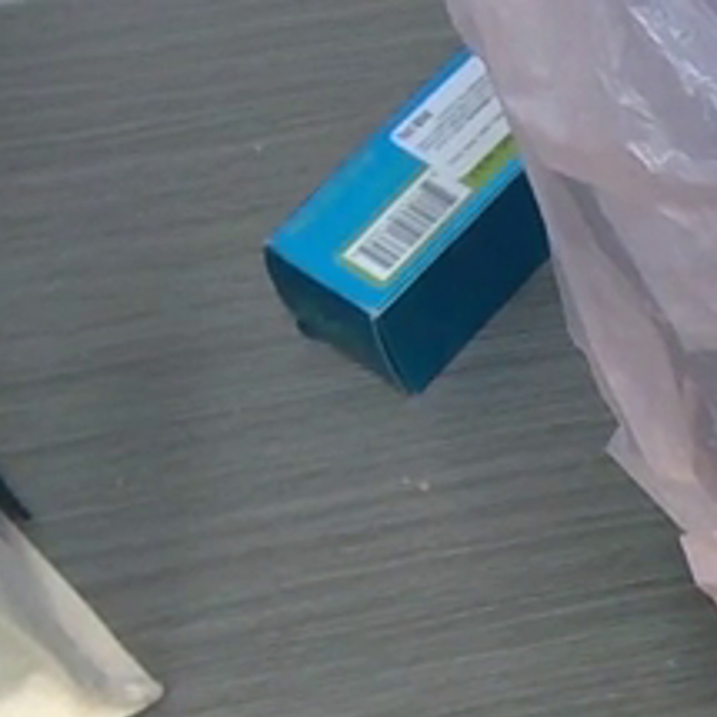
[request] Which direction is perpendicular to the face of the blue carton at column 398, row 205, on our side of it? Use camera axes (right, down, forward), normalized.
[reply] x=-0.24, y=-0.56, z=-0.79
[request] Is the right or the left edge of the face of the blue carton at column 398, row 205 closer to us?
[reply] right
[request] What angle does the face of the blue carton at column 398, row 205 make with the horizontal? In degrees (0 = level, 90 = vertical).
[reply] 0°
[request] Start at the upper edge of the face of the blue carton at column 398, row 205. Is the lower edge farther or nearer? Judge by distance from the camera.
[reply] nearer
